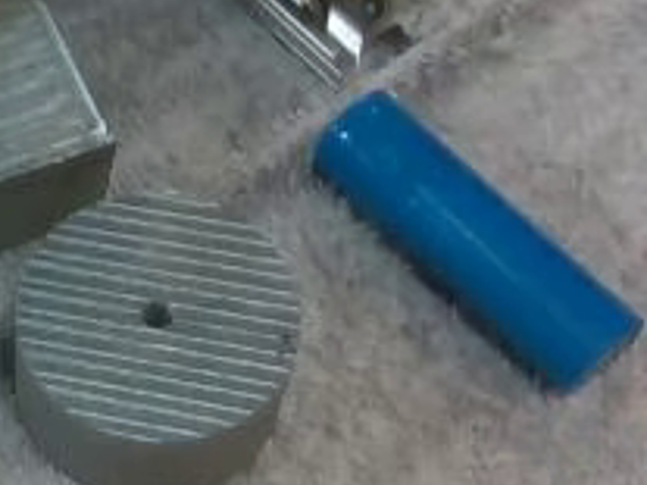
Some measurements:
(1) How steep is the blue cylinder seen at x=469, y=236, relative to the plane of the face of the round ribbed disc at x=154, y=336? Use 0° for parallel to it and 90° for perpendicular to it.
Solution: 1 degree
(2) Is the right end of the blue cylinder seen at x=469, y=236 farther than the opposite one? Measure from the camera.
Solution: no
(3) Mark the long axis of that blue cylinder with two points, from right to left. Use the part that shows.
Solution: x=606, y=361 and x=338, y=117
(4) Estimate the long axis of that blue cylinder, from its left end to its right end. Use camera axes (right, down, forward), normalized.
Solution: (0.67, 0.69, -0.28)
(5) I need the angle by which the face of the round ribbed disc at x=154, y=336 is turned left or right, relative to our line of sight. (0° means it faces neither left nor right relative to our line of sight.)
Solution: right by 4 degrees
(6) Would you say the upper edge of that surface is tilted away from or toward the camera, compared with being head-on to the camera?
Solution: away from the camera
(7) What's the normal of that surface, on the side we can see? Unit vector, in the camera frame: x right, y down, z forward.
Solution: (0.14, -0.46, -0.88)
